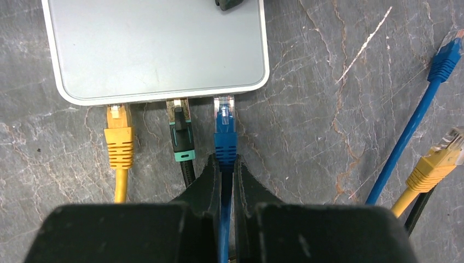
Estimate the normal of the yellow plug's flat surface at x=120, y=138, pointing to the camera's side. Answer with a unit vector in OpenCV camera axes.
(0.14, 0.11, -0.98)
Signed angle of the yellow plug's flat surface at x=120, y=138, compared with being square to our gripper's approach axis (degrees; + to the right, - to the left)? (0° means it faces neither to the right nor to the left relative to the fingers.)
12
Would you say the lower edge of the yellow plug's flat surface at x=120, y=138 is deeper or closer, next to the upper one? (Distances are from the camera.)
Deeper
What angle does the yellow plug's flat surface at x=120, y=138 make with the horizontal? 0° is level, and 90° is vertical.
5°
